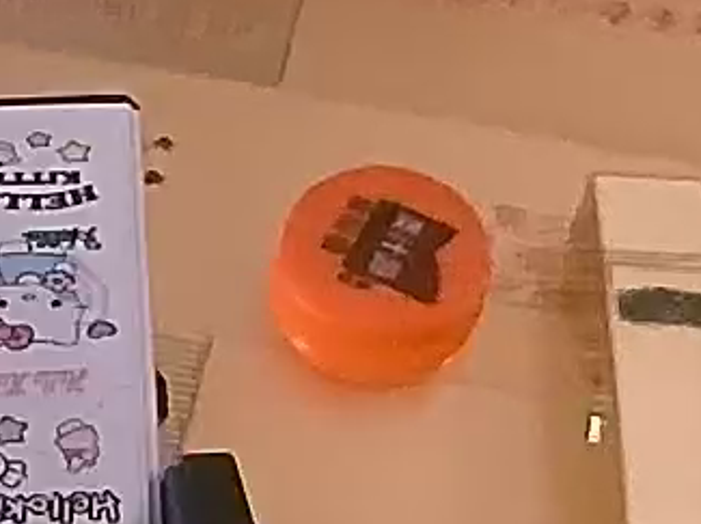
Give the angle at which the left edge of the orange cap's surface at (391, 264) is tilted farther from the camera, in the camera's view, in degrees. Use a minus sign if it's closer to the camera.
-8
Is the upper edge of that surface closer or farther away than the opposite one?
farther away
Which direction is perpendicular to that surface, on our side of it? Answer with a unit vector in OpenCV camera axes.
x=0.09, y=-0.55, z=-0.83
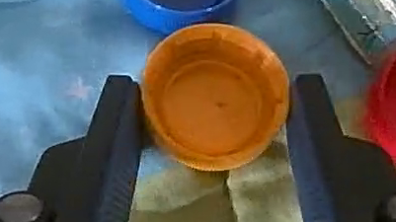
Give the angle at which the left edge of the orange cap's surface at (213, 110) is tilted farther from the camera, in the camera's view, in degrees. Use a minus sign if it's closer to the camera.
-4
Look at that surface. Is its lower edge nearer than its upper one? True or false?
true
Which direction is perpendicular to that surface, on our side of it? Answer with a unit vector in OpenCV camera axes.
x=0.04, y=-0.15, z=-0.99
